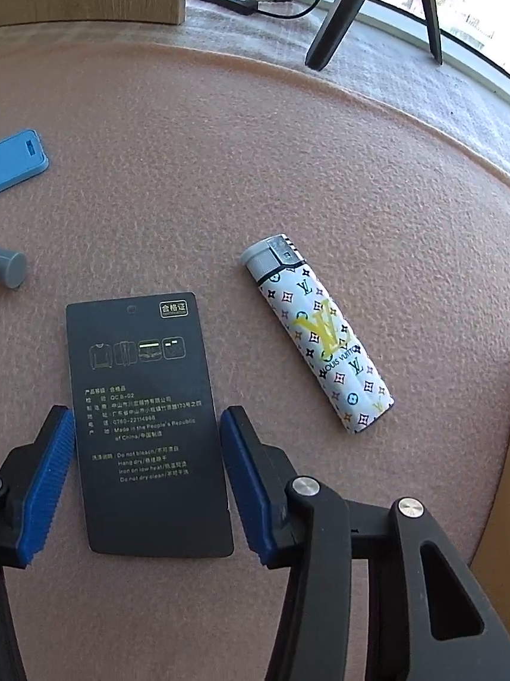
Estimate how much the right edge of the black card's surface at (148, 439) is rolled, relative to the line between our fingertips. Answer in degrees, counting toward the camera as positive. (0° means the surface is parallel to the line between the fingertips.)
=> 4
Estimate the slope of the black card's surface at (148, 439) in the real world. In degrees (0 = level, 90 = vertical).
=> 1°
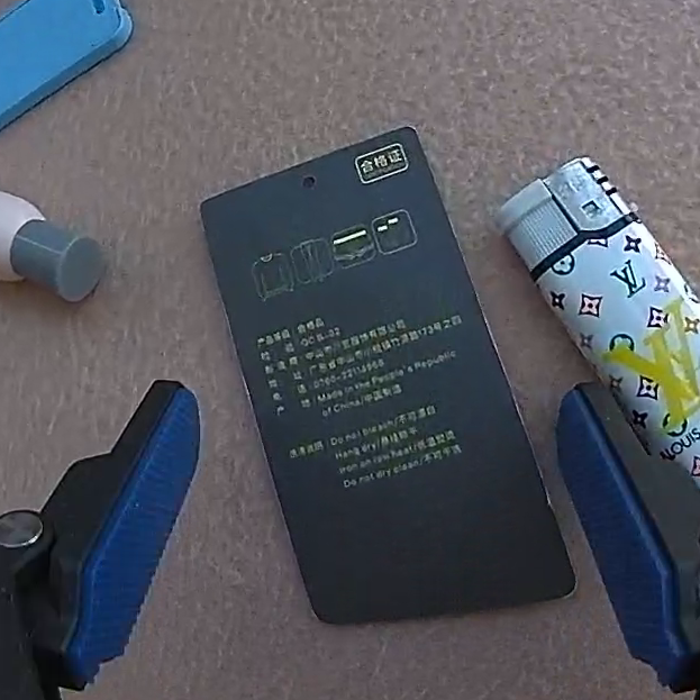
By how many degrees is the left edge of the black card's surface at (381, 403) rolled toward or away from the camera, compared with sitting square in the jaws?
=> away from the camera by 13°
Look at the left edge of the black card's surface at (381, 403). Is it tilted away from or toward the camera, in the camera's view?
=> away from the camera
